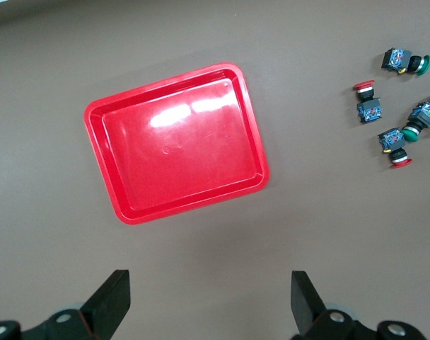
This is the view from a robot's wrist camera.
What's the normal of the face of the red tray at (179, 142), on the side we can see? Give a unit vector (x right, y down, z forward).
(-0.06, 0.12, -0.99)
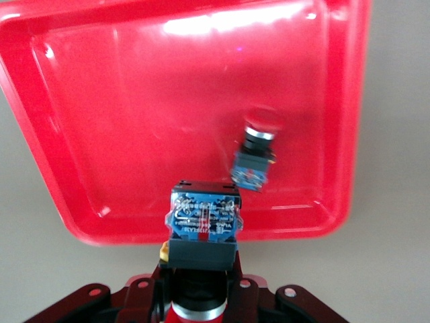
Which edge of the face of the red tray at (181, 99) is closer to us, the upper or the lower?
The upper edge
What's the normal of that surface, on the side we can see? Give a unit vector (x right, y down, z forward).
(-0.09, 0.42, -0.91)
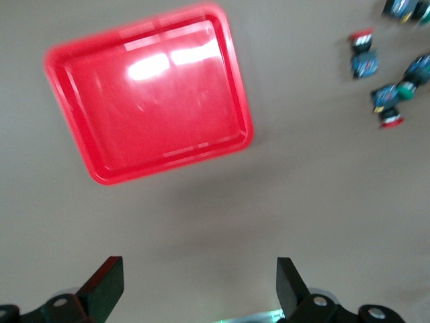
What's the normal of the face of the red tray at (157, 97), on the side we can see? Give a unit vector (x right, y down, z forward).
(0.02, 0.26, -0.97)
